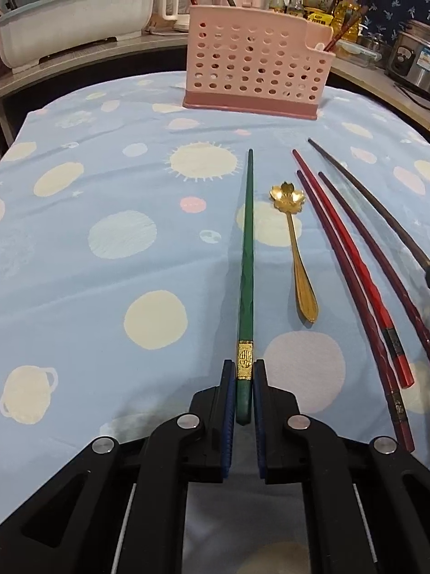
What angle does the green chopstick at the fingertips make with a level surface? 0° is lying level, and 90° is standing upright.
4 deg
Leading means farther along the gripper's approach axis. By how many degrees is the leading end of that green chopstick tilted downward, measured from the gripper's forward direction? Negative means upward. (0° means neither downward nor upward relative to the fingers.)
-39
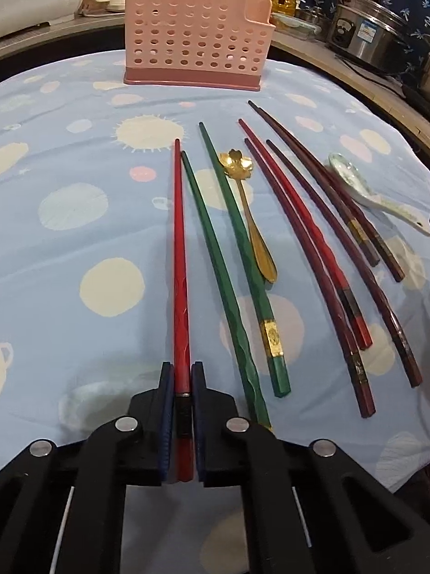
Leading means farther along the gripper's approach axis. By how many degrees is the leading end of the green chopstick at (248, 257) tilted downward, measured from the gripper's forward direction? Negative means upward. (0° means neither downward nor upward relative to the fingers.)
-48
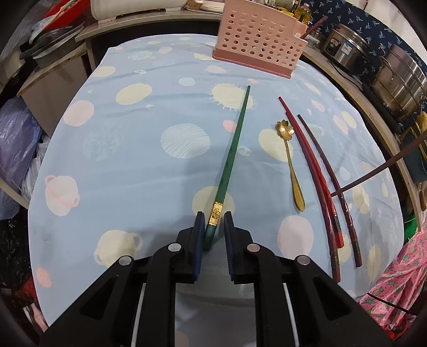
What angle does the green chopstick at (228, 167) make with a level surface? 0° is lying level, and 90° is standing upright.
0 deg
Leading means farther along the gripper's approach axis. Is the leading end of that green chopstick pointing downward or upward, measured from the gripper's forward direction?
up
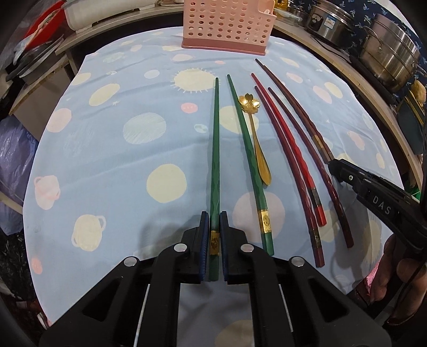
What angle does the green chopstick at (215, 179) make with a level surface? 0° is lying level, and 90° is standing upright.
2 deg
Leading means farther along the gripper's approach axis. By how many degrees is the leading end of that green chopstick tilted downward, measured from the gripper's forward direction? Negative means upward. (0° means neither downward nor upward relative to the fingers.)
-47
